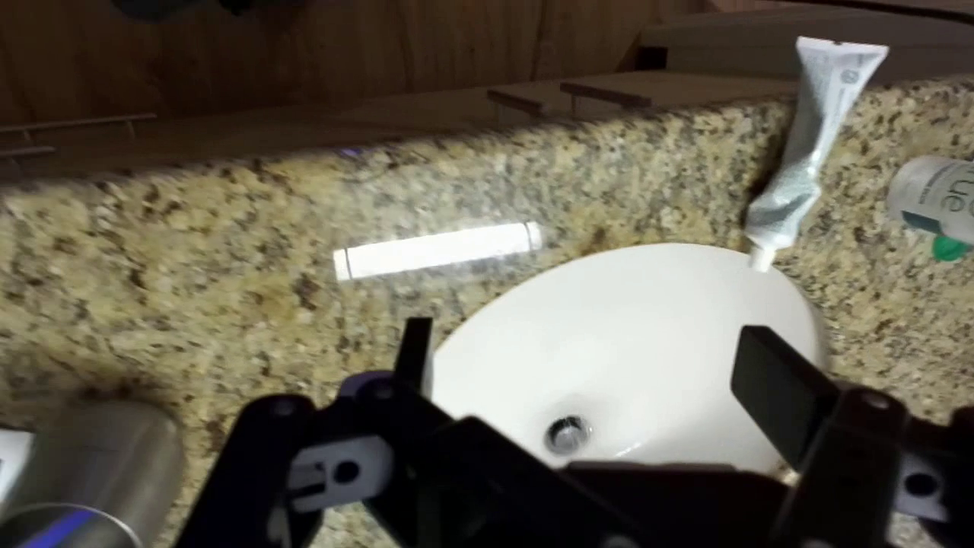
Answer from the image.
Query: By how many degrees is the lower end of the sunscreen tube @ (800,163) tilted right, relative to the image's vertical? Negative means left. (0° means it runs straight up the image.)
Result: -22
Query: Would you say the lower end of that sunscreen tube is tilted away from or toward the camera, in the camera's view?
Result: Away
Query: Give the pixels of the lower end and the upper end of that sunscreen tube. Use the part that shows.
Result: (758,270) and (849,41)
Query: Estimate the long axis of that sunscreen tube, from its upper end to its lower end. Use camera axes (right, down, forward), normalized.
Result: (-0.13, 0.88, 0.45)
